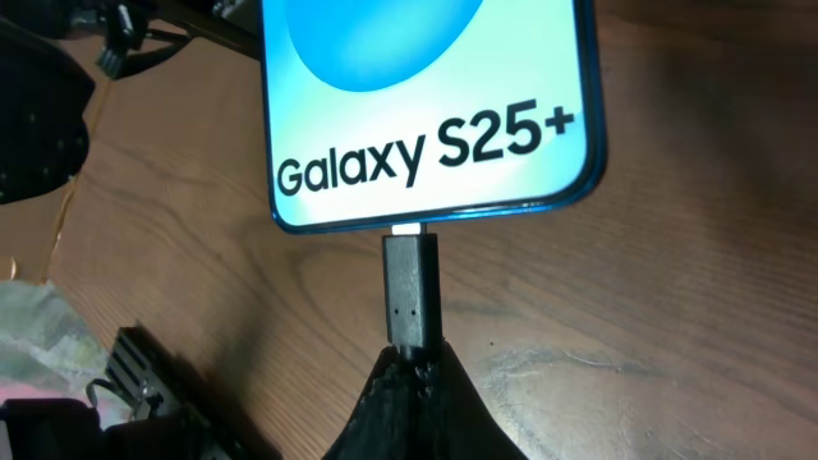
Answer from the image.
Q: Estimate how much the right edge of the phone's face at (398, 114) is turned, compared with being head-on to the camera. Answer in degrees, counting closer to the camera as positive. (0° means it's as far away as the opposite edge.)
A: 31
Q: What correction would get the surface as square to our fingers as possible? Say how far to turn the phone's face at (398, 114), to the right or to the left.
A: turn it 31° to the right
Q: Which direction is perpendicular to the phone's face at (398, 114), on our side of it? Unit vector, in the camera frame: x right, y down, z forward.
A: [-0.50, 0.11, -0.86]
